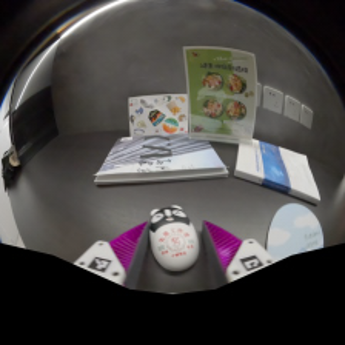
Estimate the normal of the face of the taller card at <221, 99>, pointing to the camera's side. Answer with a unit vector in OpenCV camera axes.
[-0.25, 0.59, -0.77]

